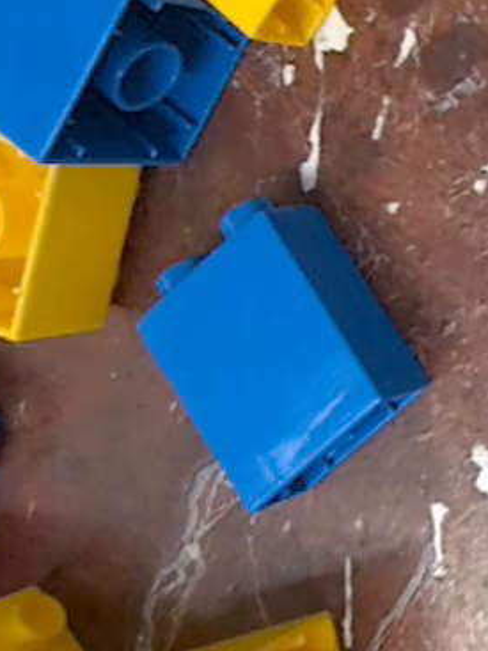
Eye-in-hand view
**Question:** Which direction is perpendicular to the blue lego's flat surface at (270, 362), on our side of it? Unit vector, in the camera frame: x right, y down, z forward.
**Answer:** (-0.62, 0.10, -0.78)

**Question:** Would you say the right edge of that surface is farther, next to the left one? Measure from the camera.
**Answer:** No.

